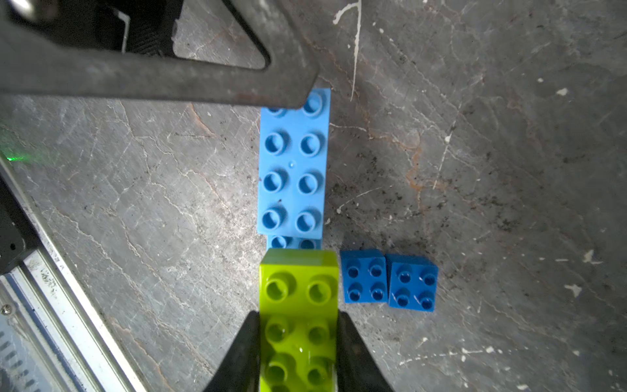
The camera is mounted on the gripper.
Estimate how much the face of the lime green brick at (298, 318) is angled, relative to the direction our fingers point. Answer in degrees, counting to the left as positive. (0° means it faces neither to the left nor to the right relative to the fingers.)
-2
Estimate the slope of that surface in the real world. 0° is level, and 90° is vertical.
8 degrees
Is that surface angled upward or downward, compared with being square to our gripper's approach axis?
Up
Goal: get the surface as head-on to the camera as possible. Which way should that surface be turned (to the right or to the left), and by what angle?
Turn it 1 degree left
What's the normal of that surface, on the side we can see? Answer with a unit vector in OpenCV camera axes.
[0.07, 0.04, -1.00]
